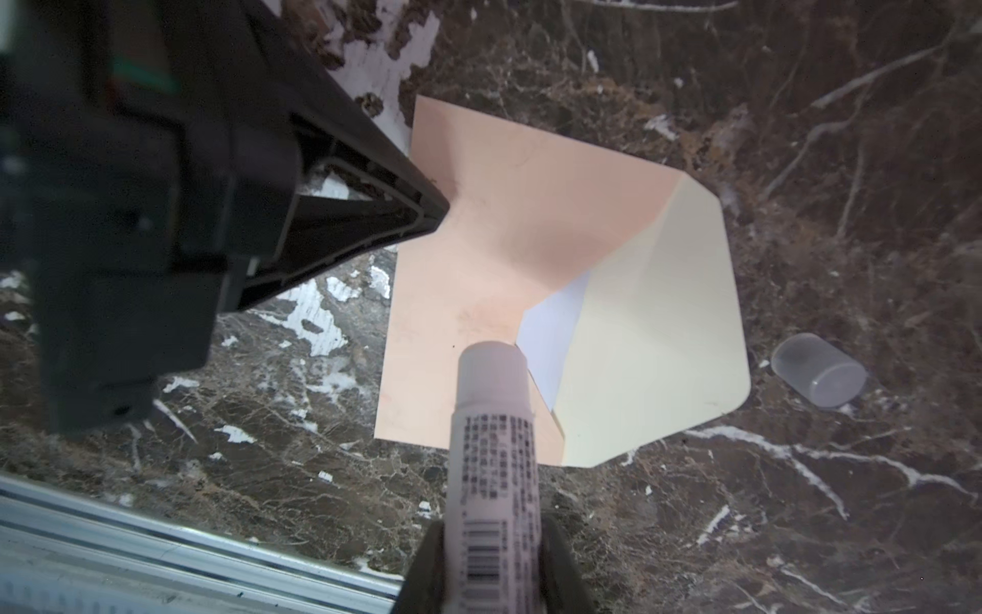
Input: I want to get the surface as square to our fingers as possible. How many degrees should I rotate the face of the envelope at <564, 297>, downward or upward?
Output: turn it 2 degrees down
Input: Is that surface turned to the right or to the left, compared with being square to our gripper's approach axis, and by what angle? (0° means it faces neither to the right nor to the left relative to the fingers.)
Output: 0 degrees
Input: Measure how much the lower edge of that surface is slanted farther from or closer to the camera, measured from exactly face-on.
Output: 24 degrees farther
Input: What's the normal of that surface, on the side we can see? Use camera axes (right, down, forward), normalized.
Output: (0.03, 0.42, -0.91)
